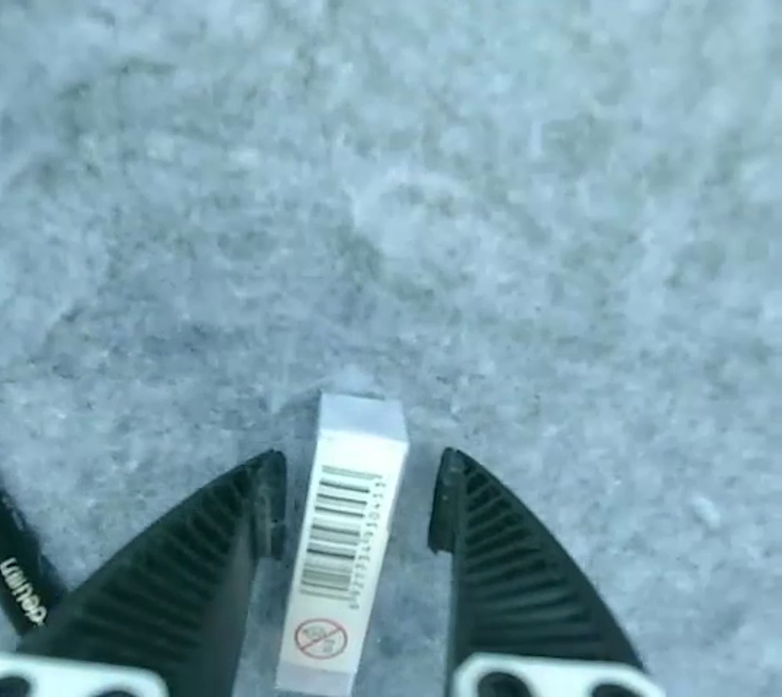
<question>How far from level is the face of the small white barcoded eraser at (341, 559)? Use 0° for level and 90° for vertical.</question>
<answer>1 degree.</answer>
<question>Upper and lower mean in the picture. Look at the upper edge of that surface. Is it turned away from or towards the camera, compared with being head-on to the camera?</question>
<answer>Towards.</answer>
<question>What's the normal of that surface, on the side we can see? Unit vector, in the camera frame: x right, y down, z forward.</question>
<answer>x=0.03, y=0.36, z=-0.93</answer>
